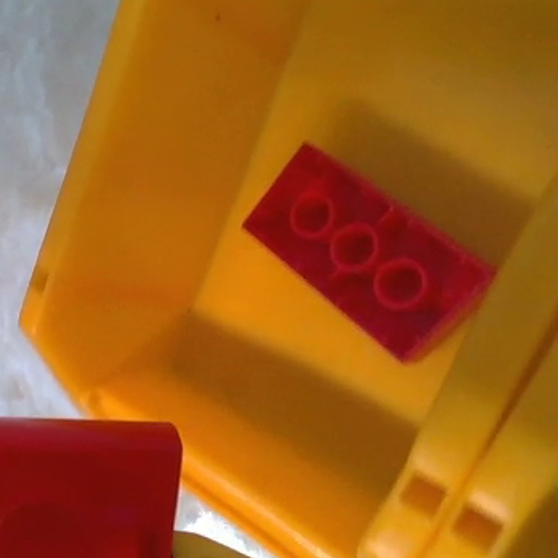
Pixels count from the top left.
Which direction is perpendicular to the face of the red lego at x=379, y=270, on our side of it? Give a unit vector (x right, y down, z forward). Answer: (-0.43, -0.07, -0.90)
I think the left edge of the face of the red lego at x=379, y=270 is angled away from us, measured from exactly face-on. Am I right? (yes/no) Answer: yes
